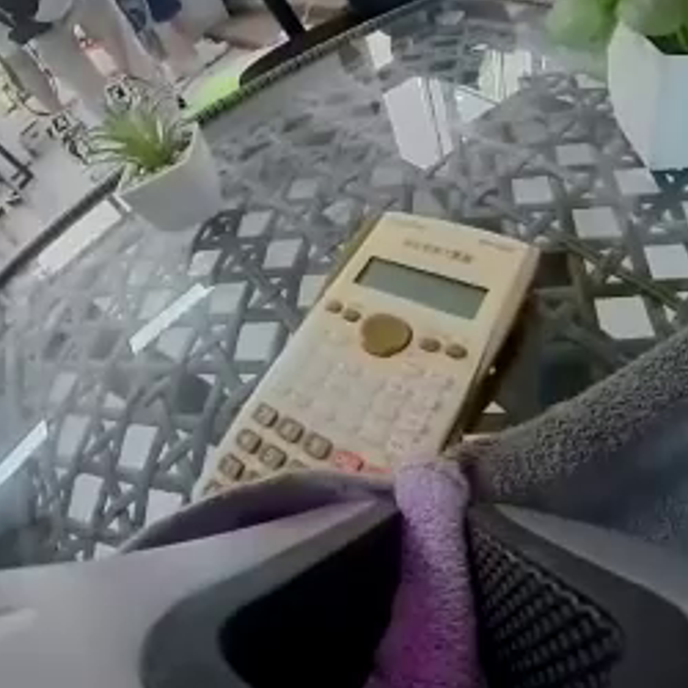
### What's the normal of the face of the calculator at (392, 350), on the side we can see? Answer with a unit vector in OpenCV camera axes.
[-0.36, -0.45, -0.82]

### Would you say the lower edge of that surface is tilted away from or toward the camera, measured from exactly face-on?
Toward.

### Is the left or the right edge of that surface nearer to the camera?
Right.

